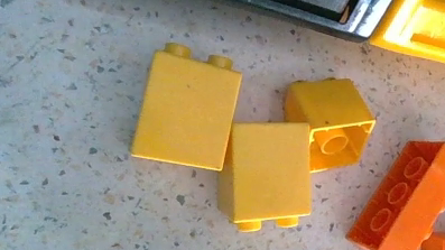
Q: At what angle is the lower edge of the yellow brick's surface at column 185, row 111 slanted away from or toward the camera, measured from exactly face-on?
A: Toward by 3°.
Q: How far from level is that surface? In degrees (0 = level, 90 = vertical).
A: 1°.
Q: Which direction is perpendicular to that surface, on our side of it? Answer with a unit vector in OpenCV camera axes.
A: x=0.17, y=-0.03, z=-0.98
